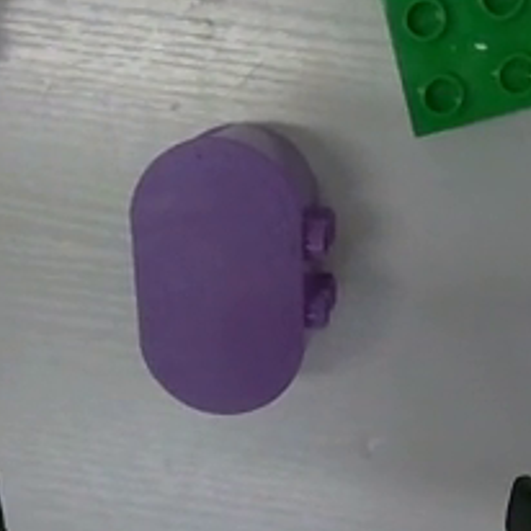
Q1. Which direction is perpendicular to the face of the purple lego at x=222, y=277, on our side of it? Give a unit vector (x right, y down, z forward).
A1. x=-0.15, y=0.23, z=-0.96

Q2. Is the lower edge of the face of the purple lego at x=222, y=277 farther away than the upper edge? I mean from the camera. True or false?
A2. True

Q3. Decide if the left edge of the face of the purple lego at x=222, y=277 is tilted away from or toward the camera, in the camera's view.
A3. Away

